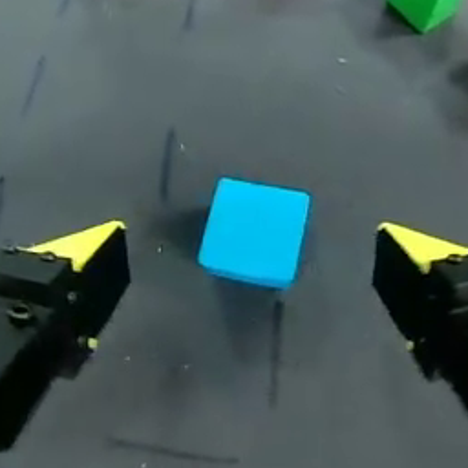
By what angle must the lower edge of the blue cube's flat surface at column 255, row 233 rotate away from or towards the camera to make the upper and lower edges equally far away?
Turn it away from the camera by 11 degrees.
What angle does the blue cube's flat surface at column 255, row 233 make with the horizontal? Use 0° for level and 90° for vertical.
1 degree.
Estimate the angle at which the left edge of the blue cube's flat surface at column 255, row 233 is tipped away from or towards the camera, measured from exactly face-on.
Away by 1 degree.
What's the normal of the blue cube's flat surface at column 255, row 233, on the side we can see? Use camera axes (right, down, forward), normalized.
[-0.06, -0.19, -0.98]
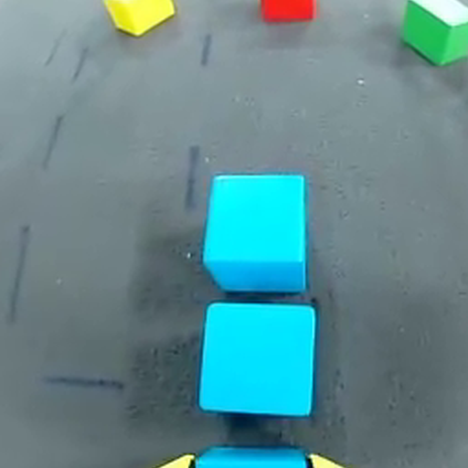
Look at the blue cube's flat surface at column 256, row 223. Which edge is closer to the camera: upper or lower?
Lower.
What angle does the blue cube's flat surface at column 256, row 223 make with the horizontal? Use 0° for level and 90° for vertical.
1 degree.
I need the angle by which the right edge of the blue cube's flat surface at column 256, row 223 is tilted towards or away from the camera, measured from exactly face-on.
Towards by 6 degrees.
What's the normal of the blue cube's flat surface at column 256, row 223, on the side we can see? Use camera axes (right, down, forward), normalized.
[-0.16, -0.42, -0.89]
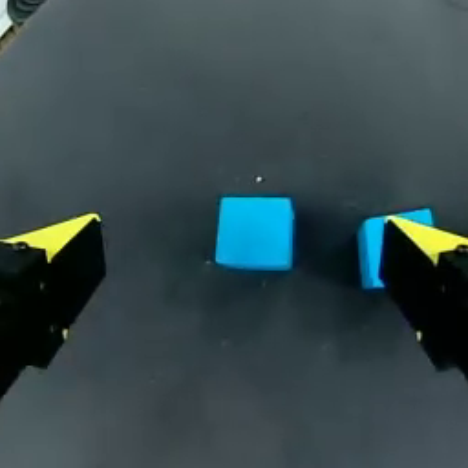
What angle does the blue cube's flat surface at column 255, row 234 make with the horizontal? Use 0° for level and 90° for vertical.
3 degrees.
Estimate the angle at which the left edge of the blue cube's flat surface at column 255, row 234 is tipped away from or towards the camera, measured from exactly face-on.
Away by 6 degrees.
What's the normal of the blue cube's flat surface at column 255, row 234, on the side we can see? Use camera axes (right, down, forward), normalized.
[-0.16, -0.19, -0.97]
